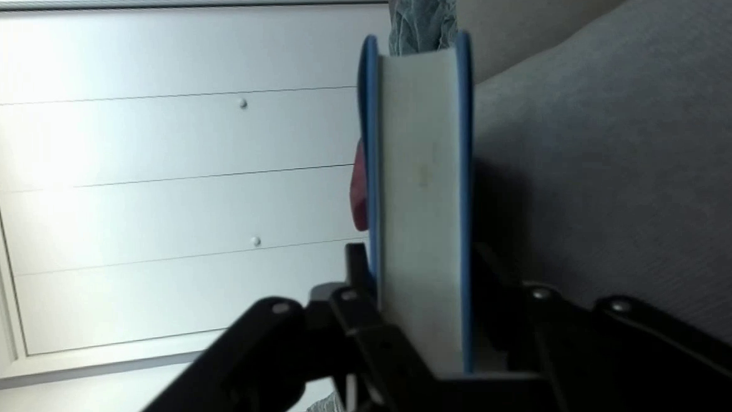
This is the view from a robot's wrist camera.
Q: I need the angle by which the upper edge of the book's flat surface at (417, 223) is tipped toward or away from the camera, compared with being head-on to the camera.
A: toward by 6°
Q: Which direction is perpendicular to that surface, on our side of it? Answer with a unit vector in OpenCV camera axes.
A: x=-0.04, y=0.07, z=-1.00
